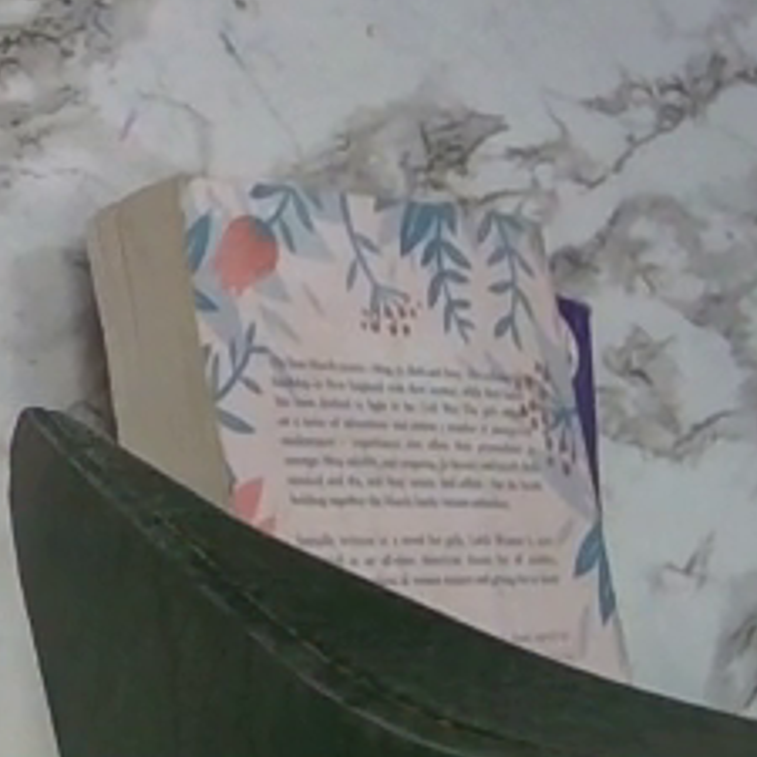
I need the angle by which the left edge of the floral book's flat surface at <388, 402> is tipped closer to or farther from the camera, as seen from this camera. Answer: Closer by 49 degrees.
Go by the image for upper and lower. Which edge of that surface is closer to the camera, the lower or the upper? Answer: Lower.
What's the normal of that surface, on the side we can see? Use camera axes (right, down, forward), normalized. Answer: (0.73, -0.22, -0.64)
